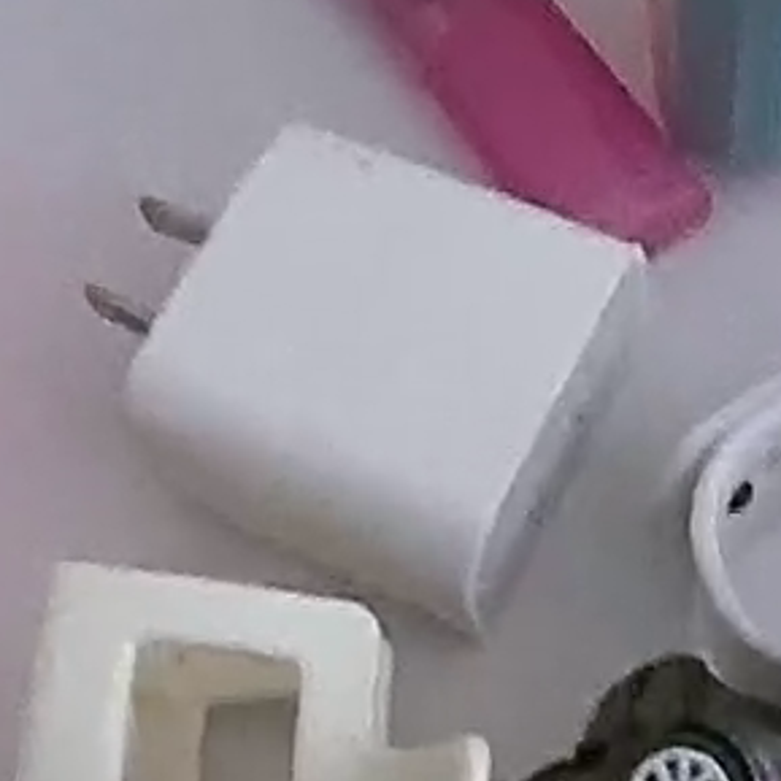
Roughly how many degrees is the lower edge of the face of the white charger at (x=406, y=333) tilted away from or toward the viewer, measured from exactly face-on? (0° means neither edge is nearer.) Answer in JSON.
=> {"direction": "toward", "degrees": 26}
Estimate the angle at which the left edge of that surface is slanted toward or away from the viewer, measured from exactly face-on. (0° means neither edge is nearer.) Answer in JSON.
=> {"direction": "away", "degrees": 8}
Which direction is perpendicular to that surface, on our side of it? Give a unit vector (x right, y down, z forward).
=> x=-0.13, y=-0.40, z=-0.91
